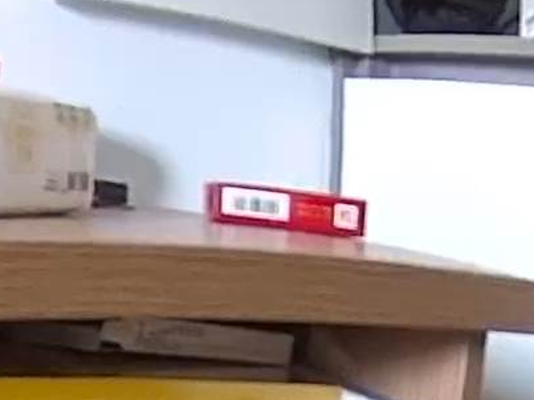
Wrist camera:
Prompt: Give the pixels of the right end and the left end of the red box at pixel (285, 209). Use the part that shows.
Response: (365, 219) and (205, 200)

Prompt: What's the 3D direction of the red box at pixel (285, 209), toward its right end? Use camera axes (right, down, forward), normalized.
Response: x=0.99, y=0.08, z=0.13

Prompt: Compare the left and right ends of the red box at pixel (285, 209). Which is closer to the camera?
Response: the left end

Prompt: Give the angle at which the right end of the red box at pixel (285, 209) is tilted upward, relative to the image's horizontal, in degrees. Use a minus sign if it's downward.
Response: -7

